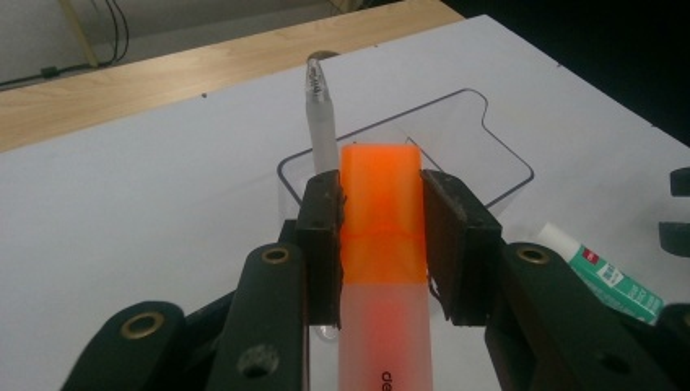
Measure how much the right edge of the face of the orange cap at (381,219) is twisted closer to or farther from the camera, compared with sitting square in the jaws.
2 degrees farther

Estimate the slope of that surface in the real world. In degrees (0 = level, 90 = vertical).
18 degrees

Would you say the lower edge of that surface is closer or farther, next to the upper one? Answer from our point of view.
Closer

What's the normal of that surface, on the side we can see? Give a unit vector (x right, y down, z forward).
x=0.03, y=-0.32, z=-0.95

